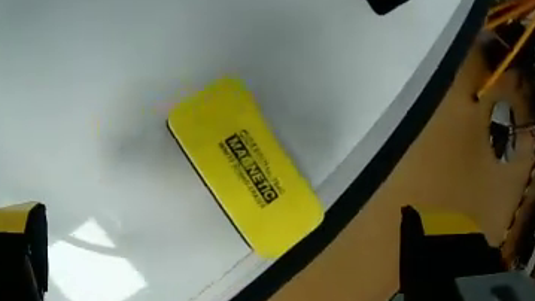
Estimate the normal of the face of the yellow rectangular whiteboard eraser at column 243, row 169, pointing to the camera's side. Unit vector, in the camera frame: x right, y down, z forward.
(0.32, -0.08, -0.95)

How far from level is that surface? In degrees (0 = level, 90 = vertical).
3 degrees

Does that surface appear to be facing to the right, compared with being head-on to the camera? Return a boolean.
true

